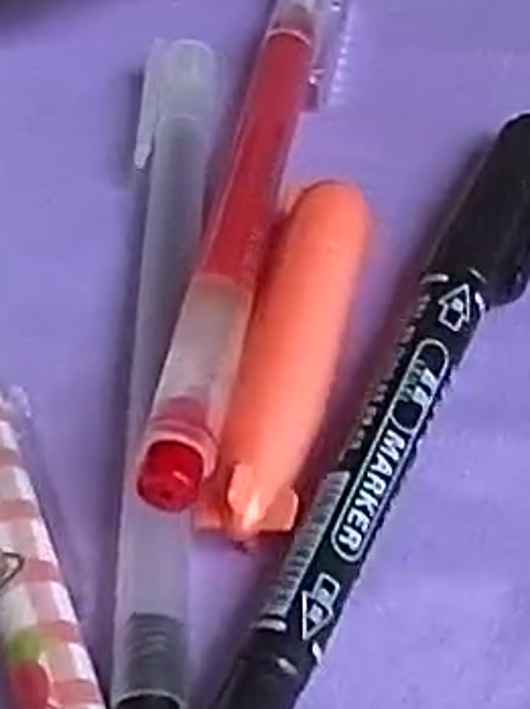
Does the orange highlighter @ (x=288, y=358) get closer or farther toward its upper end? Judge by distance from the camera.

farther

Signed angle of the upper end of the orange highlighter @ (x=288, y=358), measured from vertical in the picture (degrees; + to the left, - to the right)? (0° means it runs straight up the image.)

-14

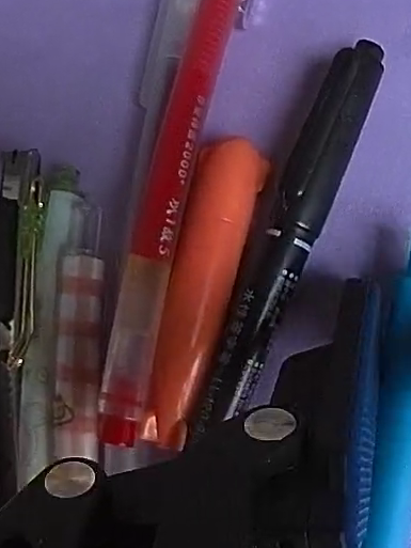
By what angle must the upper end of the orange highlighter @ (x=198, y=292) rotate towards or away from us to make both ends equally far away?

turn it 7 degrees towards us

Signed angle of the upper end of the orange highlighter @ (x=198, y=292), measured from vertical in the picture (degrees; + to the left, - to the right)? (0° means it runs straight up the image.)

-14

